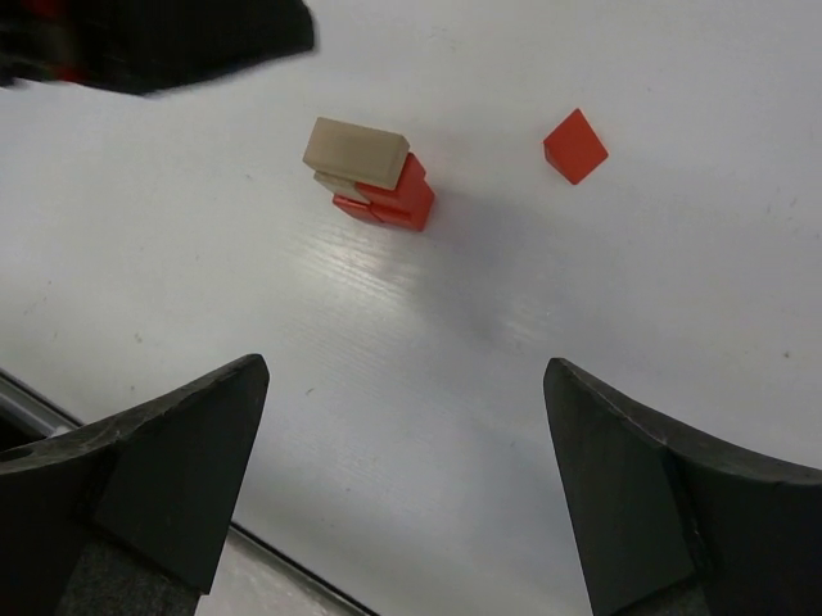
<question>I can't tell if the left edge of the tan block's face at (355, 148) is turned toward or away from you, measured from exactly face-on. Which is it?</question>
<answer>Away from me</answer>
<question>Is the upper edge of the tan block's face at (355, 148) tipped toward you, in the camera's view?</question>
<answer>No</answer>
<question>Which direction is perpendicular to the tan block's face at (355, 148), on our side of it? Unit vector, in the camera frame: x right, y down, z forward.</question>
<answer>x=-0.34, y=-0.10, z=-0.94</answer>
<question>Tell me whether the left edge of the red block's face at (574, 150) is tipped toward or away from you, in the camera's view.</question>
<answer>Toward me</answer>
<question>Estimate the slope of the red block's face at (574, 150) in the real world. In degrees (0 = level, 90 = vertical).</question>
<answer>38°</answer>
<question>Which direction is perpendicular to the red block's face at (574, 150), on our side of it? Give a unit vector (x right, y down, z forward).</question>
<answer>x=0.10, y=0.38, z=-0.92</answer>
